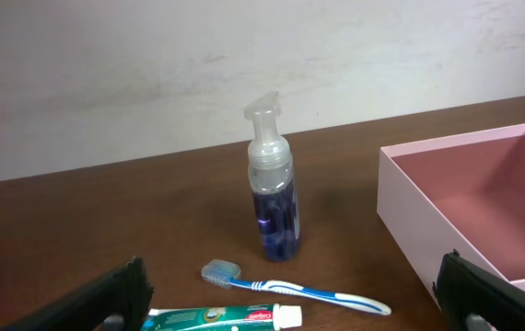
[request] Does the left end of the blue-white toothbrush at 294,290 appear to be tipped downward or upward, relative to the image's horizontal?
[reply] Up.
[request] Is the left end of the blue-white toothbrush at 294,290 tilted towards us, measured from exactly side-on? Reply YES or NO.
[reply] NO
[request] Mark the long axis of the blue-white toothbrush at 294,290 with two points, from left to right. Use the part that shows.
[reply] 201,272 and 390,308
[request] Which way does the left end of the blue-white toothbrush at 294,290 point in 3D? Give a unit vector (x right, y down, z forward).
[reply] [-0.92, -0.06, 0.40]
